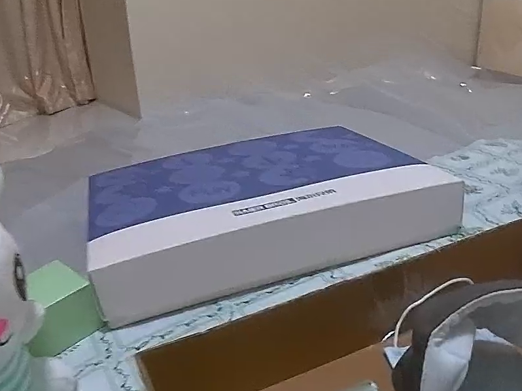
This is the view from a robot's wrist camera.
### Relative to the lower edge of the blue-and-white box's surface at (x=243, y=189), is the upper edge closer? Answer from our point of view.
No.

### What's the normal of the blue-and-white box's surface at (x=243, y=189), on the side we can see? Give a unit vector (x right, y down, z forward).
x=-0.10, y=-0.92, z=-0.37

